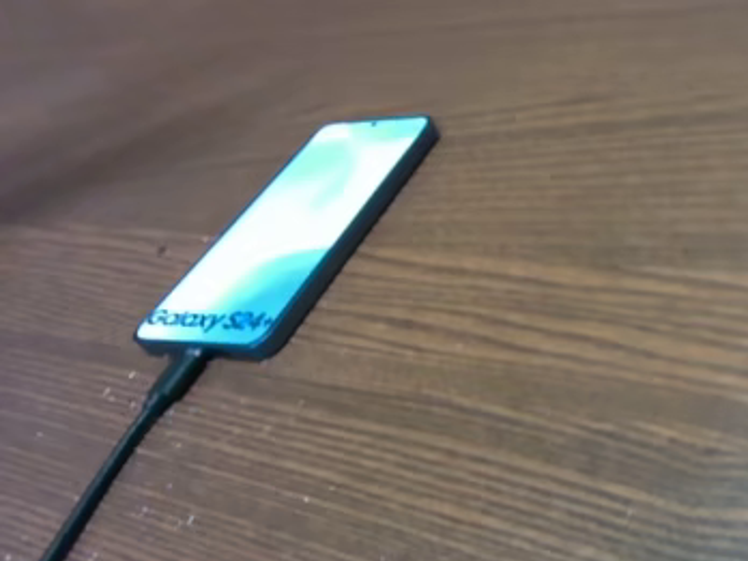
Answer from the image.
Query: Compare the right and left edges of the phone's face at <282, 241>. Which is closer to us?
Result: right
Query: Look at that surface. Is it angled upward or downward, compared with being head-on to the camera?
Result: up
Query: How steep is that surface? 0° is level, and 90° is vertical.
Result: 0 deg
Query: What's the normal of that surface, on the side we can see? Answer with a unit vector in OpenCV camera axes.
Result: (-0.48, -0.70, -0.52)
